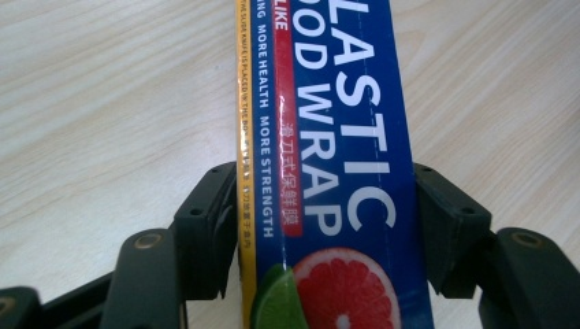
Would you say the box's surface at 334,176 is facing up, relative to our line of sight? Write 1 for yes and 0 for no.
1
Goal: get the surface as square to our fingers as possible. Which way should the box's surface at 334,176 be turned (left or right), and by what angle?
Turn it left by 15°
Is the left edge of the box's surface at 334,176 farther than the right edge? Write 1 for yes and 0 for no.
0
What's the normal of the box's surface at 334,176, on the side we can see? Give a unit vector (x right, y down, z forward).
(0.22, -0.23, -0.95)
